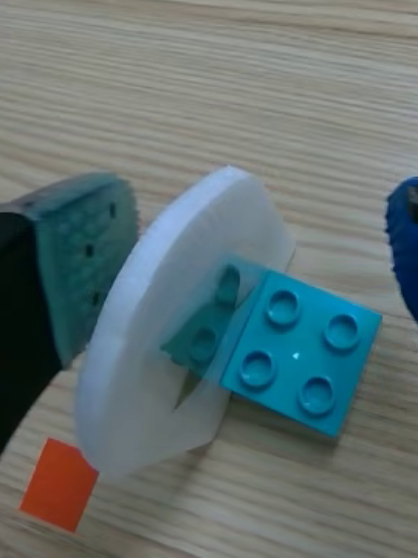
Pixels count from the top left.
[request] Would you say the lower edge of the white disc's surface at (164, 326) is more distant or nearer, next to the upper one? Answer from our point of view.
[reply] More distant.
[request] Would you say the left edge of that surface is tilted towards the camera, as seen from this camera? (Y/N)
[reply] Y
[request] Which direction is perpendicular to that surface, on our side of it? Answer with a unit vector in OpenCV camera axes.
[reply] (0.84, 0.37, -0.40)
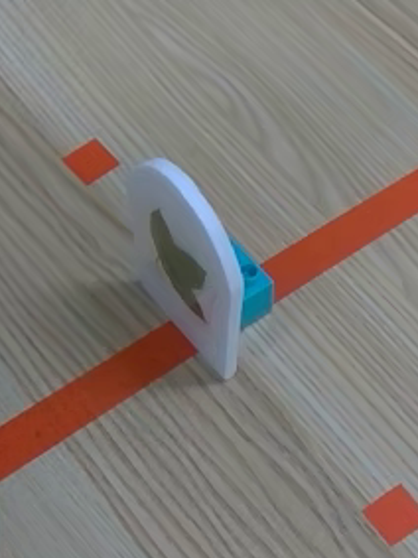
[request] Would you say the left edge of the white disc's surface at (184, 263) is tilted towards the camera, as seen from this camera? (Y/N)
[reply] N
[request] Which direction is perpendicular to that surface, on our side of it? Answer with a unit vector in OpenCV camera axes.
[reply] (-0.81, 0.47, -0.36)
